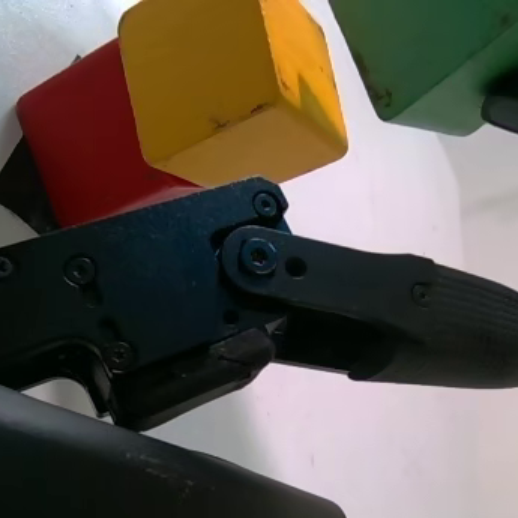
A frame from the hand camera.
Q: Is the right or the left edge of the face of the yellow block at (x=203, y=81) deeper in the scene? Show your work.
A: Normal (right, down, forward): x=-0.47, y=-0.11, z=-0.87
Result: Left.
